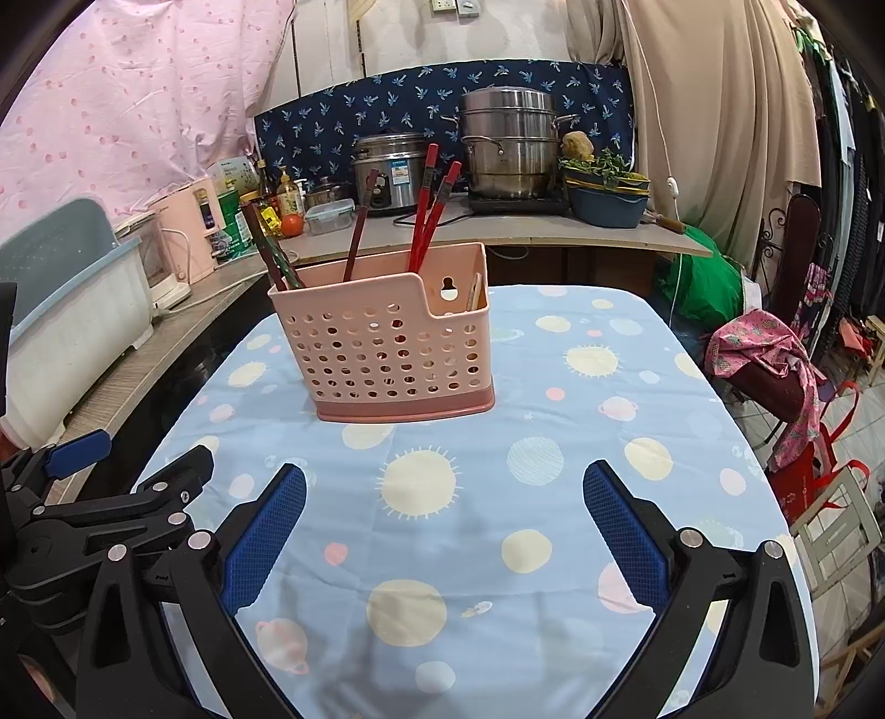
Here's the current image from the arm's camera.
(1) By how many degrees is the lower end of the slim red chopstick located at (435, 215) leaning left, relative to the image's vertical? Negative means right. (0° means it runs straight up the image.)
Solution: 21
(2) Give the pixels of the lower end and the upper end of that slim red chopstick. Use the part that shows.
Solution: (415, 271) and (456, 161)
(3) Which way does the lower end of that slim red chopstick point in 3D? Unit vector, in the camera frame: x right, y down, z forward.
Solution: [-0.34, 0.88, 0.33]
